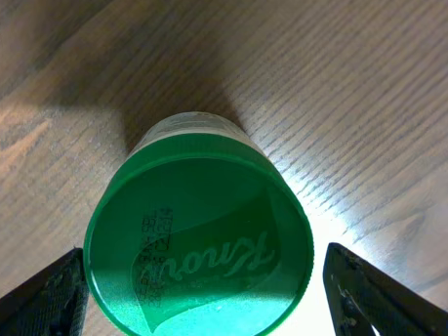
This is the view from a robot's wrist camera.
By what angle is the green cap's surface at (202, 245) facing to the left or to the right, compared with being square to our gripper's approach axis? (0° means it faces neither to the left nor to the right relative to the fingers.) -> 1° to the right
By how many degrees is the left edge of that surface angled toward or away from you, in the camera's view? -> 1° toward me
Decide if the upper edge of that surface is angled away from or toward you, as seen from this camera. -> Toward me
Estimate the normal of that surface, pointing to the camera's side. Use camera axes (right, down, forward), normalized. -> x=0.09, y=0.20, z=-0.98
